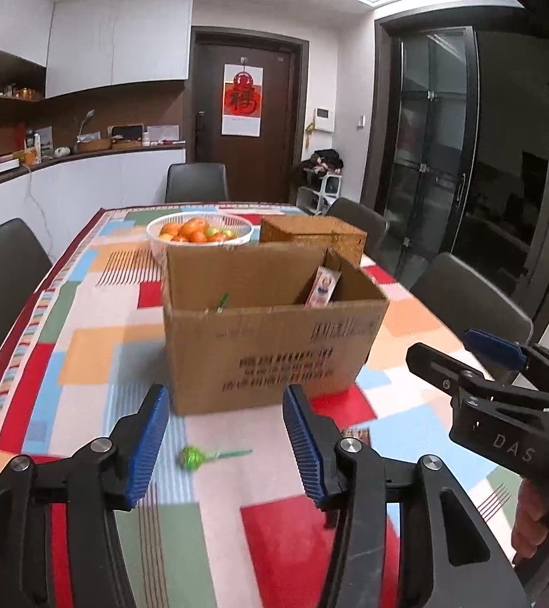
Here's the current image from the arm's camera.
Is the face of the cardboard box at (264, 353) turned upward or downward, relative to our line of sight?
Down
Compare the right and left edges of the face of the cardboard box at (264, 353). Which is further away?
Right
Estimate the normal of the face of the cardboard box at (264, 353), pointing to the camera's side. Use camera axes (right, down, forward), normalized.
[0.30, 0.57, -0.77]
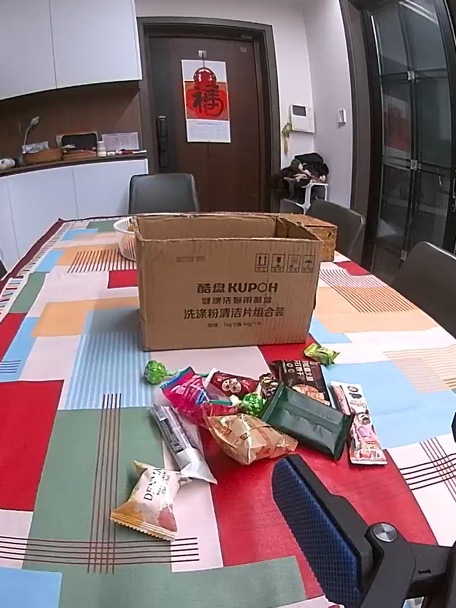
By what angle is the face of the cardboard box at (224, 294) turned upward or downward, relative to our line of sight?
26° down
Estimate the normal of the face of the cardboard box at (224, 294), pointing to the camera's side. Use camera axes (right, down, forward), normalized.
[0.23, 0.45, -0.86]
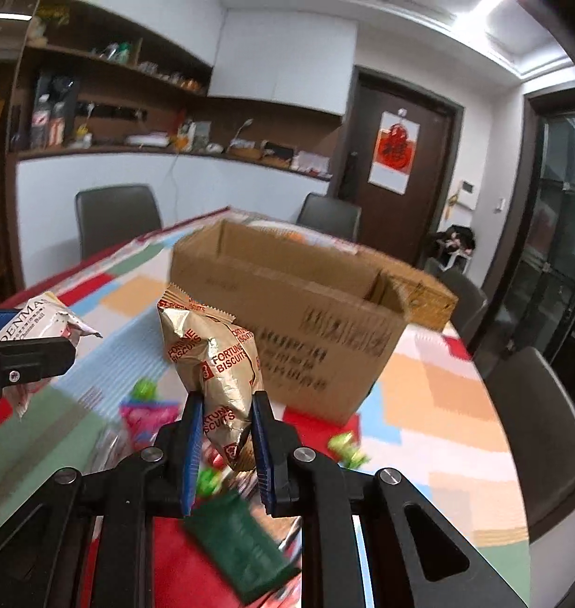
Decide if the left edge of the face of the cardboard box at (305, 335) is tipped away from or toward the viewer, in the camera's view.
Away
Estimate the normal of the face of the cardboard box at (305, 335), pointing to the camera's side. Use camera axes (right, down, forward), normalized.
[-0.18, 0.44, -0.88]
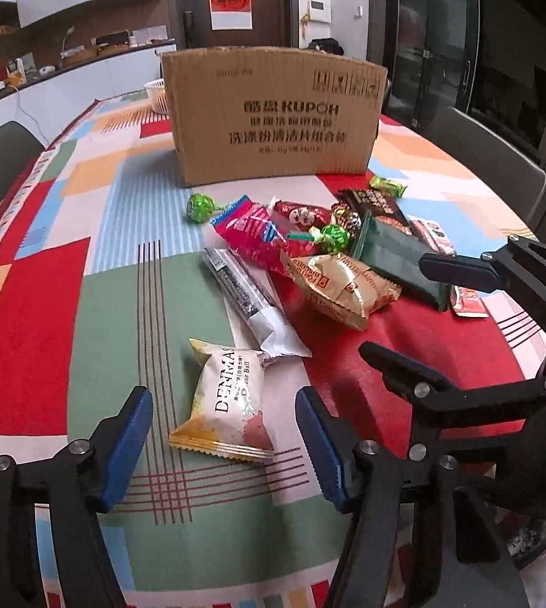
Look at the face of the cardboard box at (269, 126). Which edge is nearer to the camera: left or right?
Left
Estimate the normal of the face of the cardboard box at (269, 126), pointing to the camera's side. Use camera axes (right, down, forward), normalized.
[0.28, 0.79, -0.54]
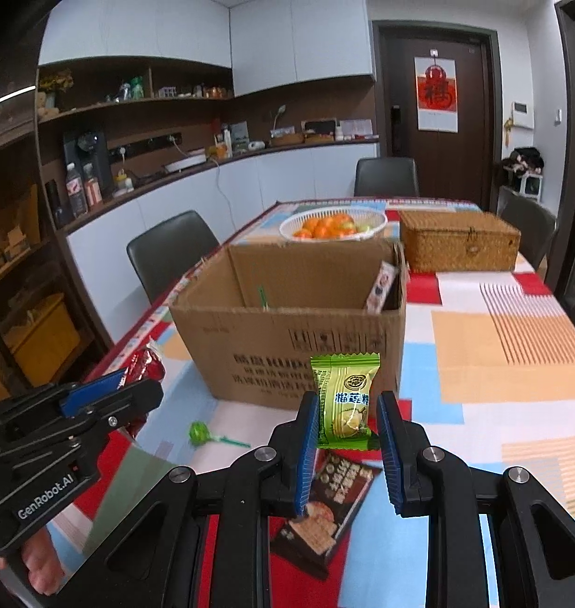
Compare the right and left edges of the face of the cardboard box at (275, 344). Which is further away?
Left
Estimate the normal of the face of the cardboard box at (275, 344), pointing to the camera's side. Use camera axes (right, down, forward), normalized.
[-0.31, 0.58, -0.75]
